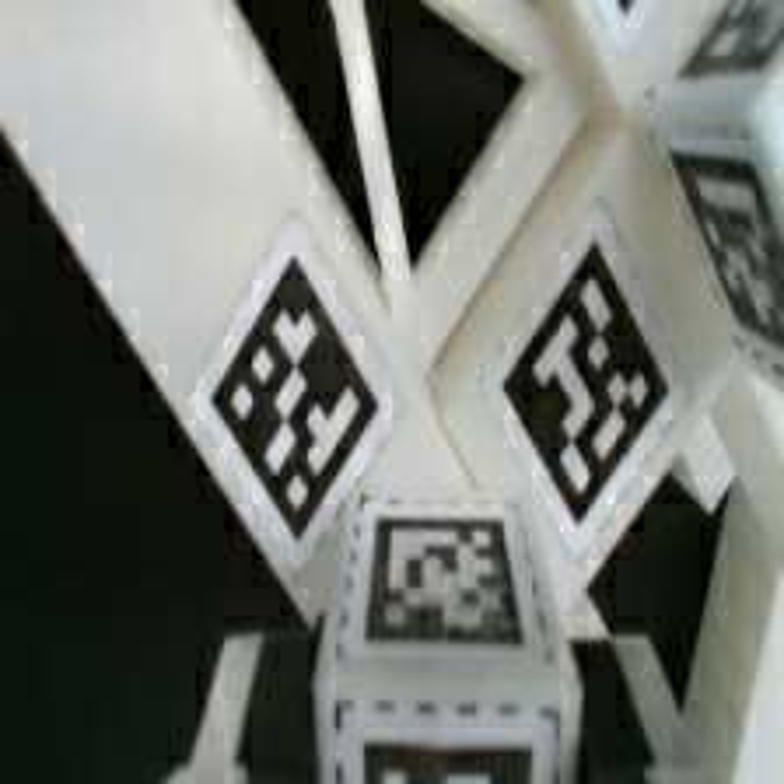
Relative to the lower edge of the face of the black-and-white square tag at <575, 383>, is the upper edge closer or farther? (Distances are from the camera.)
Closer.

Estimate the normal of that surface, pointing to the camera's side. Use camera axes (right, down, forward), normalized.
(0.01, 0.26, -0.97)

